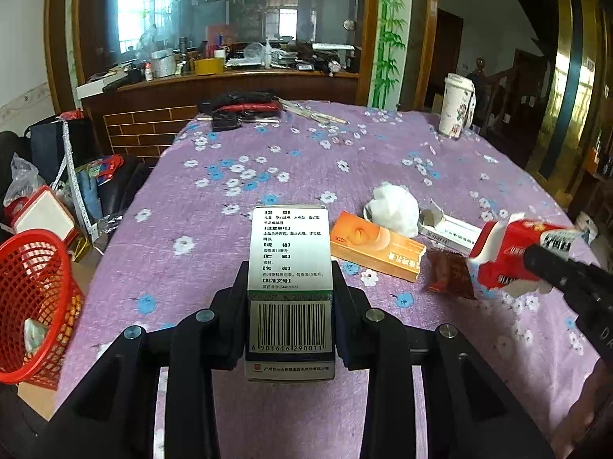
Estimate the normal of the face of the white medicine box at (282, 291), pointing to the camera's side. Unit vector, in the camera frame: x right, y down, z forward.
x=0.08, y=-0.41, z=-0.91
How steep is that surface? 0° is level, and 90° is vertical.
22°
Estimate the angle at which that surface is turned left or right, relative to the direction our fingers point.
0°
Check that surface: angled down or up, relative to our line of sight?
Up
